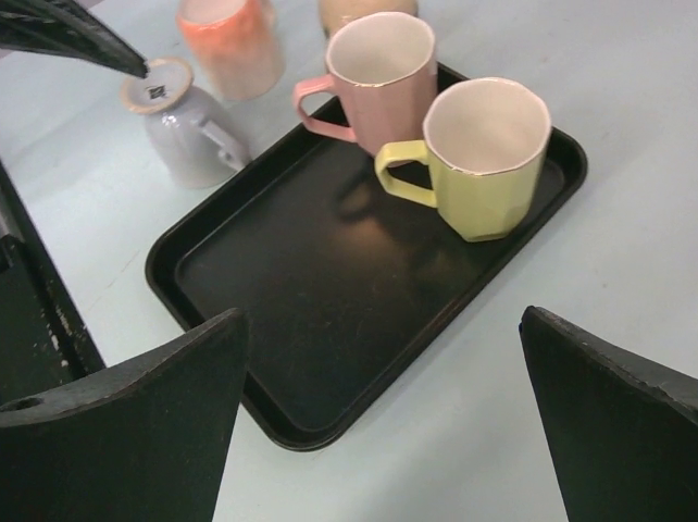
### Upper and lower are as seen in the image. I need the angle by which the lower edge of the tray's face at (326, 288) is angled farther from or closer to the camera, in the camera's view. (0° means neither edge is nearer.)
25 degrees closer to the camera

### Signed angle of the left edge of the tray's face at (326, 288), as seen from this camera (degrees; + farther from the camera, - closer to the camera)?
16

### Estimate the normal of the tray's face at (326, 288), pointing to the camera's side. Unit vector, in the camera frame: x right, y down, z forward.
[-0.21, -0.45, -0.87]

